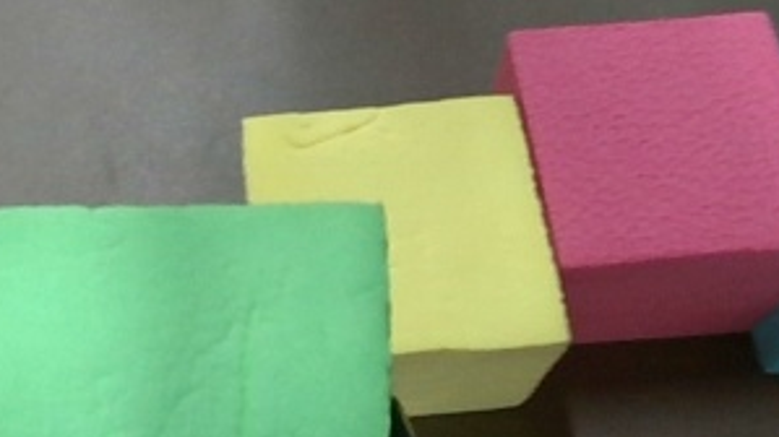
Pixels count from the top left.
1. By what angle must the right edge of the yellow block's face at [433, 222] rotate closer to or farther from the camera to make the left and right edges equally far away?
Turn it closer to the camera by 7 deg.
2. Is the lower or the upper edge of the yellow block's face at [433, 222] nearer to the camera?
Lower.
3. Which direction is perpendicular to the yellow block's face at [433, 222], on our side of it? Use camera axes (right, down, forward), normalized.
[0.07, -0.38, -0.92]
